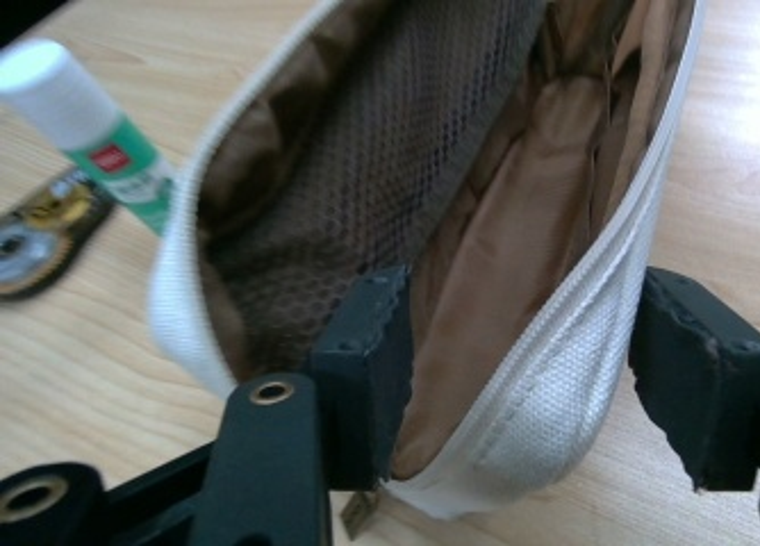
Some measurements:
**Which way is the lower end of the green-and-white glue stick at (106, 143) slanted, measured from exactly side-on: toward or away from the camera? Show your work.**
Ends: lower (176, 223); upper (16, 43)
Axis, upper to lower (right, down, forward): [0.26, 0.60, 0.76]
Result: Away from the camera.

